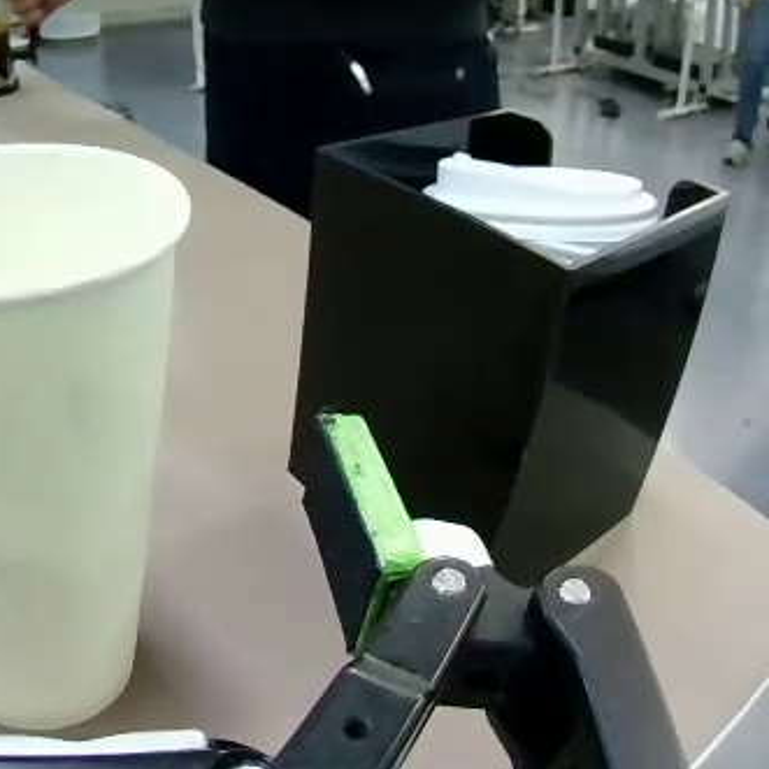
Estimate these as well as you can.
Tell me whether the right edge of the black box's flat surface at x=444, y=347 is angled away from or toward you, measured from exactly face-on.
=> Toward me
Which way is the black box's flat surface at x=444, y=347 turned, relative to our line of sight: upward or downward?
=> Downward
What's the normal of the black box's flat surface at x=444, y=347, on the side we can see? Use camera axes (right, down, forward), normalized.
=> x=-0.73, y=0.29, z=-0.62
